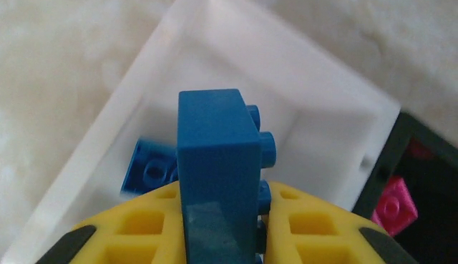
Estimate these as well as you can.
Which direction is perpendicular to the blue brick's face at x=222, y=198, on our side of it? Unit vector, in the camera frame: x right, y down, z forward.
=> x=0.13, y=0.46, z=-0.88
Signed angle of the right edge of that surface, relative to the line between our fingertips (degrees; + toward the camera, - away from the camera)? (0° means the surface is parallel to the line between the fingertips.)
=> -7
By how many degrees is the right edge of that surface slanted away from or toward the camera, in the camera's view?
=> away from the camera by 8 deg
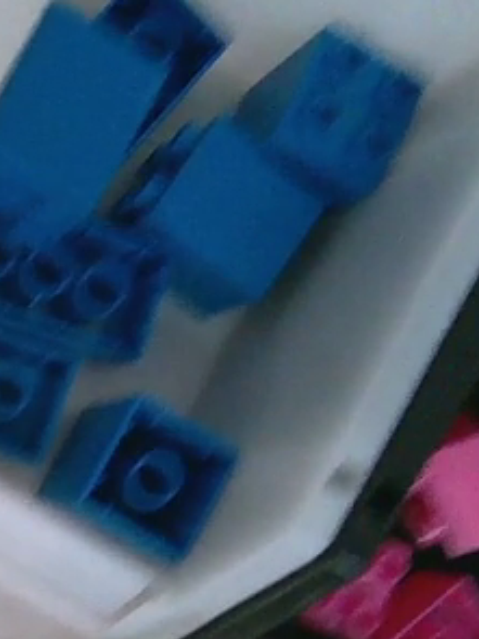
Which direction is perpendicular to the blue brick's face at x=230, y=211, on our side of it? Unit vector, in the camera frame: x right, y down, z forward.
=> x=0.47, y=-0.14, z=-0.87
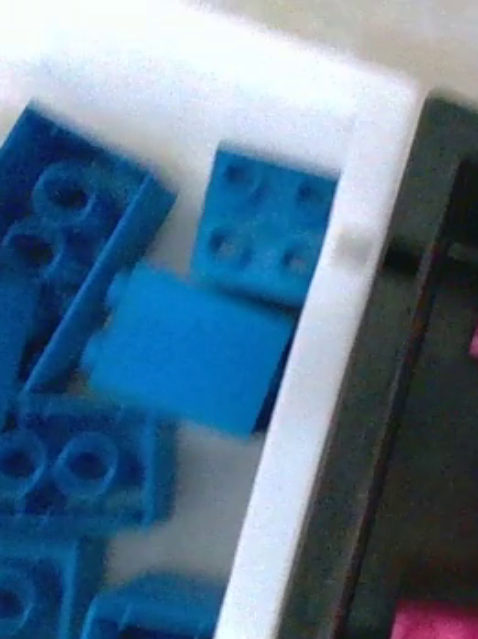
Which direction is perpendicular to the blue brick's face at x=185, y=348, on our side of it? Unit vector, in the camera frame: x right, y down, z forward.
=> x=-0.21, y=-0.13, z=-0.97
